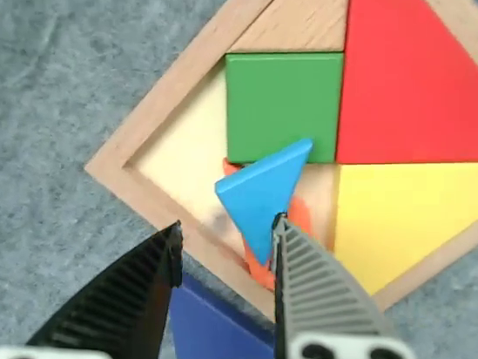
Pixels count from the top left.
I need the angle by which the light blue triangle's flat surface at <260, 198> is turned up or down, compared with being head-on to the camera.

Down by 32 degrees

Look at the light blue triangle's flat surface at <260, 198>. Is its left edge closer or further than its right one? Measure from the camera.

Closer

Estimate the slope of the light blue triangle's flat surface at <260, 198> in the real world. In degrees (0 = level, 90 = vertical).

10 degrees

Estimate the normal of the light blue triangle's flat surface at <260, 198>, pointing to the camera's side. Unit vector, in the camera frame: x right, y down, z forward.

(0.17, 0.47, -0.87)

